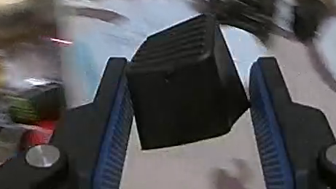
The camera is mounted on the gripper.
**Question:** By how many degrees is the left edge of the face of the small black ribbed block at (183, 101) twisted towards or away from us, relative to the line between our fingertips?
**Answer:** 3 deg away.

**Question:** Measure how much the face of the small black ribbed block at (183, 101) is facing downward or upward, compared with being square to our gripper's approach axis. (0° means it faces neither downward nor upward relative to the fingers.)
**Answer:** 9 deg up.

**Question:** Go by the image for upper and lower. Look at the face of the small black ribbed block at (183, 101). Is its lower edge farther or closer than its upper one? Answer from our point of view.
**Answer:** Farther.

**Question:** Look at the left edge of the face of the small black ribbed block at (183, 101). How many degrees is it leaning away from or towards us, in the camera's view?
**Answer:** 4 deg away.

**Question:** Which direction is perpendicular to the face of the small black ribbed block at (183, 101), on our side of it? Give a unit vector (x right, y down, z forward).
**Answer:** [-0.09, 0.40, -0.91]

